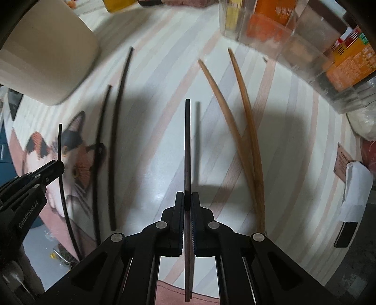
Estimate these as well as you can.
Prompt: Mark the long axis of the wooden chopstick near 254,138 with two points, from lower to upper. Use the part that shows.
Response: 259,233 and 228,48

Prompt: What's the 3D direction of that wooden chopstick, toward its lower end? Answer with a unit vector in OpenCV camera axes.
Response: [0.10, 0.99, -0.12]

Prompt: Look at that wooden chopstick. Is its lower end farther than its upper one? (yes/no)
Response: no

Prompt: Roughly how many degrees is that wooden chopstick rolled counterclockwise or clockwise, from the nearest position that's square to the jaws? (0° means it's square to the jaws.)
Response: counterclockwise by 6 degrees

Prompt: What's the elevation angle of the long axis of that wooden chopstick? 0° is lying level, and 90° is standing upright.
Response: 1 degree

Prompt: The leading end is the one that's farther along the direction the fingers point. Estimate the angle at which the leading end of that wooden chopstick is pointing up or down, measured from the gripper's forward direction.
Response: up by 71 degrees

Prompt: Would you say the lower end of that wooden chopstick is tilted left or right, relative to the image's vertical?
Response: right

